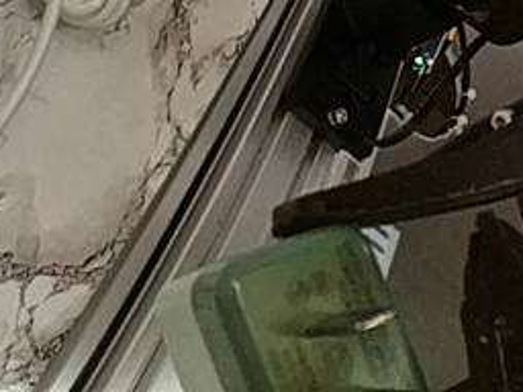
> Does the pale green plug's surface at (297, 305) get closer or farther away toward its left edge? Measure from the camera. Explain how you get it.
Normal (right, down, forward): (0.33, -0.21, -0.92)
Result: closer
